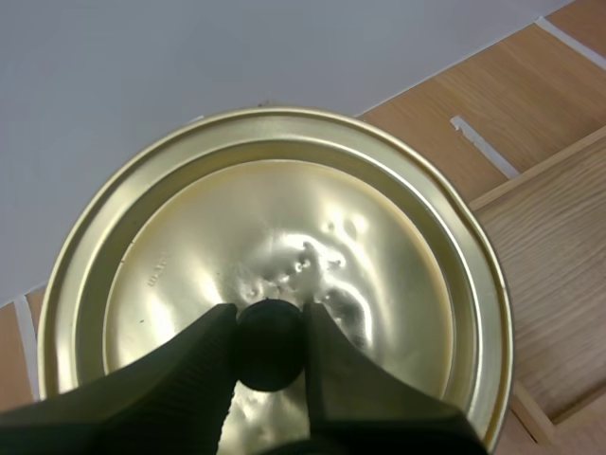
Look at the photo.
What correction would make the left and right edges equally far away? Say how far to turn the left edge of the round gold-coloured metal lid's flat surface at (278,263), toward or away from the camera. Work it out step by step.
Normal (right, down, forward): (-0.02, -0.14, -0.99)
Result: turn it 5° toward the camera
